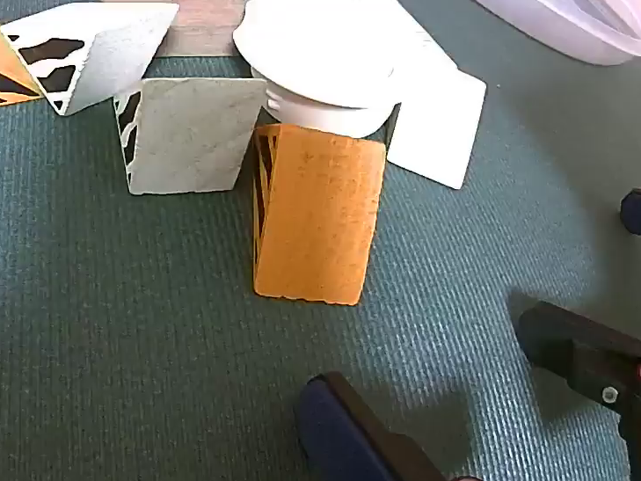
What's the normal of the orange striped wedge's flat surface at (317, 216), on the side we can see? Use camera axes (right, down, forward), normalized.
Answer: (0.33, 0.16, -0.93)
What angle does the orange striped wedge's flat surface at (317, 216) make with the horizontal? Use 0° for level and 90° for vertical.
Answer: 44°
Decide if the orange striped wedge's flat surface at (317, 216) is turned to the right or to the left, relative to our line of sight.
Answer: To the right
